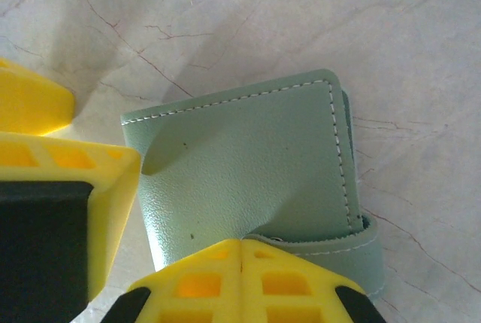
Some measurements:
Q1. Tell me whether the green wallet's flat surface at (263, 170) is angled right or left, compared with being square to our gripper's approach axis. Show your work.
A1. Normal (right, down, forward): x=-0.25, y=0.22, z=-0.94
Fingers: x=-0.01, y=-0.50, z=0.87
Result: left

